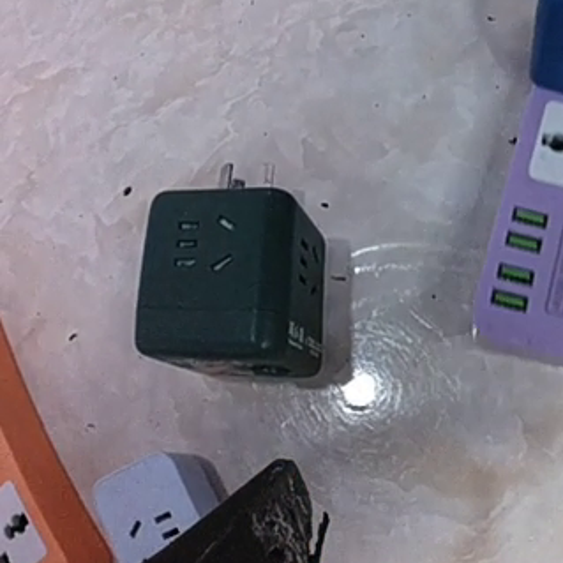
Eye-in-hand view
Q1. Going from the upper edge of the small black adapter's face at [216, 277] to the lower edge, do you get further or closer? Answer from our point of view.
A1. closer

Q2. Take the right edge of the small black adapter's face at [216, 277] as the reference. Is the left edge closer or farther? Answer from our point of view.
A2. farther

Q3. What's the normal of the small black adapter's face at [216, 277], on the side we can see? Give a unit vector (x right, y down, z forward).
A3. [-0.32, -0.25, -0.91]

